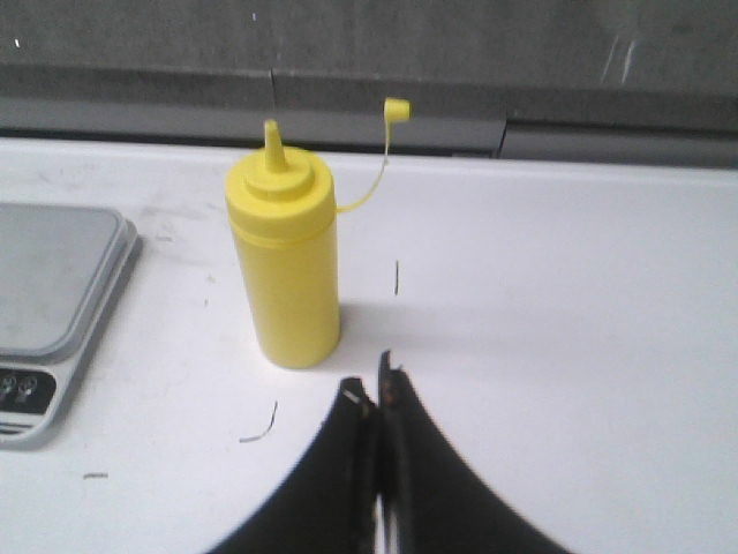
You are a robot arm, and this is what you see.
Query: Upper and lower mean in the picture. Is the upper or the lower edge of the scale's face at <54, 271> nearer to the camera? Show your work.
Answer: Normal (right, down, forward): (0.05, -0.63, -0.78)
Result: The lower edge.
